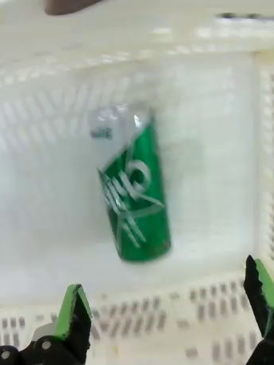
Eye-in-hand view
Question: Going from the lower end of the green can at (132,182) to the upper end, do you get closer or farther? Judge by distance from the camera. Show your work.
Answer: Ends: upper (118,105); lower (146,260)
Axis, lower to upper (right, down, forward): [-0.17, -0.93, -0.31]
Result: Closer

